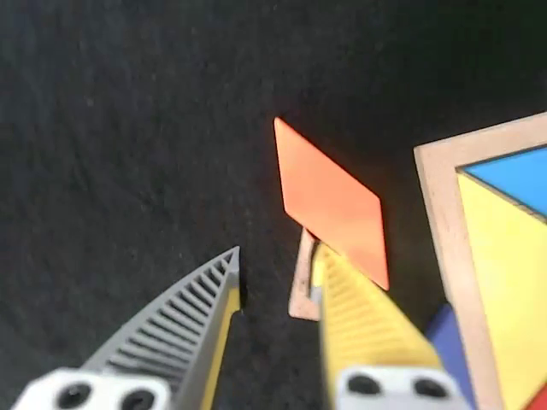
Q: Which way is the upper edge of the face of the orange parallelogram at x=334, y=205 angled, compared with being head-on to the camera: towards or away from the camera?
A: Towards.
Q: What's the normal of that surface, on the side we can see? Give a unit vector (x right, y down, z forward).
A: x=-0.05, y=0.14, z=-0.99
